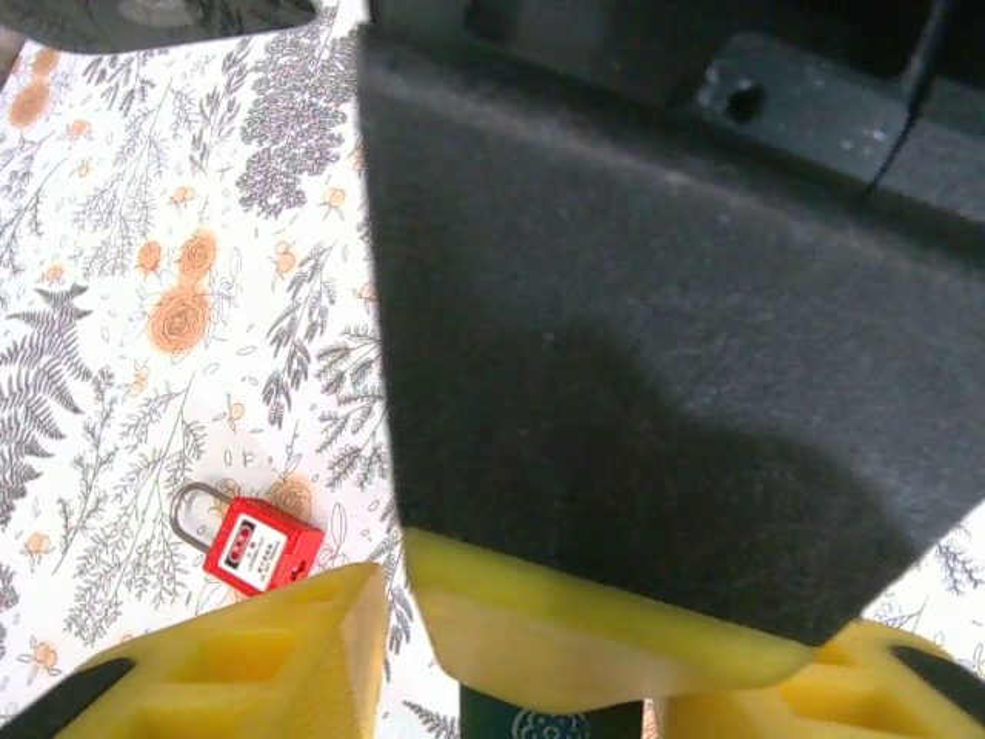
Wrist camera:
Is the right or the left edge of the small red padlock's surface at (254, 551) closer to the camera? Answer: the right edge
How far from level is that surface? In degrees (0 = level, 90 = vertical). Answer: 1 degree
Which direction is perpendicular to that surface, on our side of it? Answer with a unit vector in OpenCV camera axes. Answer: x=-0.28, y=-0.27, z=-0.92
